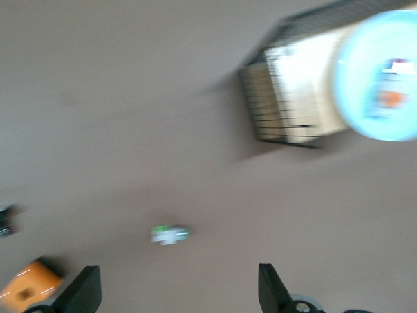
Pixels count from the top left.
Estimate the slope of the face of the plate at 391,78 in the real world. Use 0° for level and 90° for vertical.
1°

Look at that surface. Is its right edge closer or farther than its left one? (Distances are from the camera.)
Farther

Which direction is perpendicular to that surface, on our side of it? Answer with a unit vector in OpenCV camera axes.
x=0.13, y=0.12, z=-0.98

